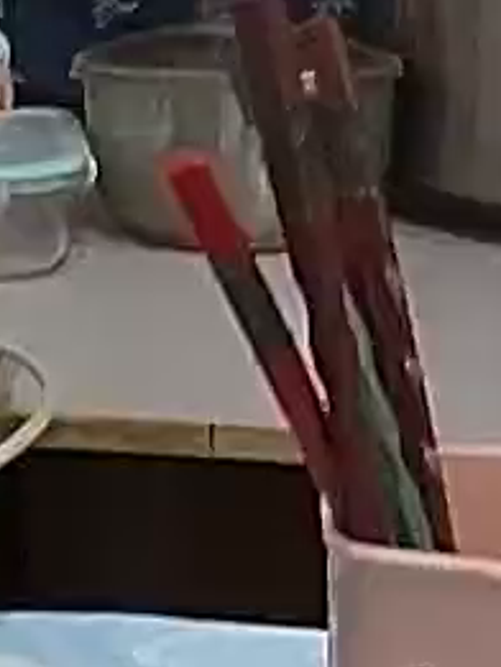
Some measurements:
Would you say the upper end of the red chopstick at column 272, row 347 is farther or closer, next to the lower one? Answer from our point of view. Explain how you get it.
Ends: upper column 179, row 149; lower column 360, row 549
Axis, lower to upper (right, down, forward): x=-0.36, y=-0.82, z=-0.45
Result: Closer

